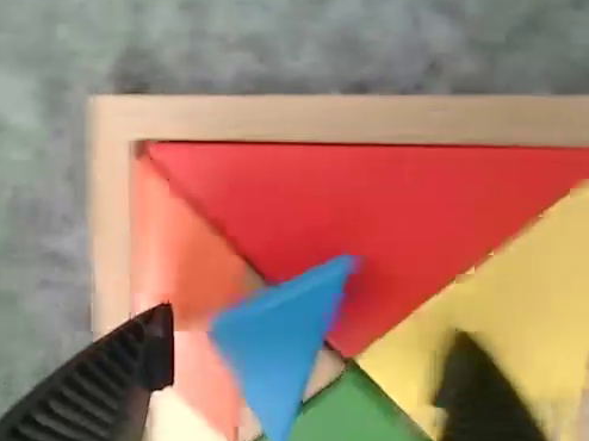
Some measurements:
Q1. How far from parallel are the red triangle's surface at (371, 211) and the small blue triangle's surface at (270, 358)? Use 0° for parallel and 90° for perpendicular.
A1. 7 deg.

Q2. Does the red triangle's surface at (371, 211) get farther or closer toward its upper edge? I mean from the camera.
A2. Closer.

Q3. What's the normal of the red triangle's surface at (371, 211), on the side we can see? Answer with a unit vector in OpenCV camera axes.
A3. (-0.03, 0.22, -0.97)

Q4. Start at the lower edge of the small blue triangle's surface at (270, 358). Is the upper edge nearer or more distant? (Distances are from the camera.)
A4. Nearer.

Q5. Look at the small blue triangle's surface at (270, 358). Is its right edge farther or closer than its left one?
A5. Closer.

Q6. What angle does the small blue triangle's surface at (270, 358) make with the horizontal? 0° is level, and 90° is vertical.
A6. 7 deg.

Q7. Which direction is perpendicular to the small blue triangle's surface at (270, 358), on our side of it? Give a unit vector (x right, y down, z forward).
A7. (-0.13, 0.30, -0.95)

